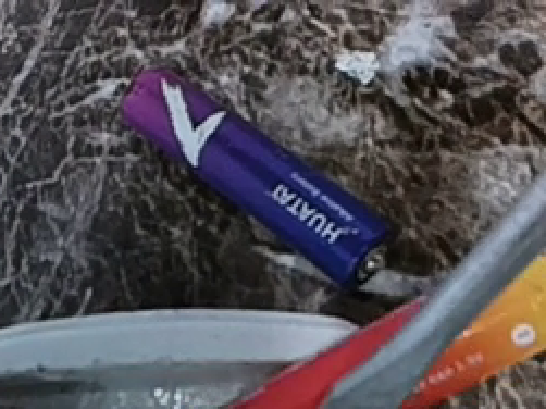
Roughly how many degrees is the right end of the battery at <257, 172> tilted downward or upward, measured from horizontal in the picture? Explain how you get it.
Ends: right <378, 267>; left <130, 85>
Result: Down by 36 degrees
